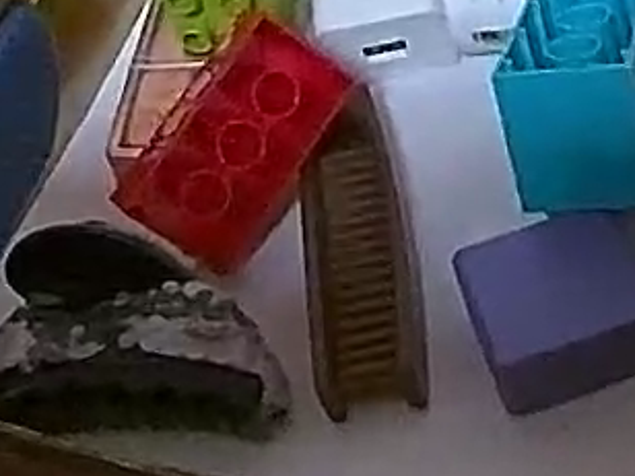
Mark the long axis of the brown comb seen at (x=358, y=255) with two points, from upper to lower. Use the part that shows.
(x=346, y=92) and (x=371, y=417)

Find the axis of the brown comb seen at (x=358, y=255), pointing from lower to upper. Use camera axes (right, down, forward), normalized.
[-0.02, -0.78, 0.62]

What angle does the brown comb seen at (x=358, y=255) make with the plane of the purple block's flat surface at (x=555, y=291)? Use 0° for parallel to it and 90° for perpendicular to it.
4 degrees

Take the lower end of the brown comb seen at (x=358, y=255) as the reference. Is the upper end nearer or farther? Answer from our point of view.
Farther

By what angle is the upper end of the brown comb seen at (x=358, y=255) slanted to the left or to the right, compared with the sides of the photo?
4 degrees to the left

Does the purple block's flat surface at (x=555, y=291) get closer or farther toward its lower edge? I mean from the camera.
Closer

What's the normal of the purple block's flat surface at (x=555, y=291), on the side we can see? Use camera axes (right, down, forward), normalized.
[-0.27, -0.65, -0.71]

